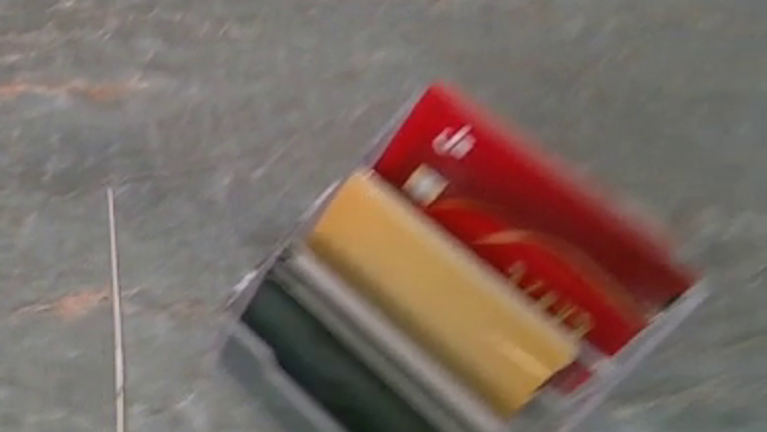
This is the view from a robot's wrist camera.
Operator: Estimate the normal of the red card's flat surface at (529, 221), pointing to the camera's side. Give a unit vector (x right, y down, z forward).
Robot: (-0.35, 0.15, -0.92)
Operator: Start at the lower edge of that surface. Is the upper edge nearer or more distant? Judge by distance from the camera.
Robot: nearer
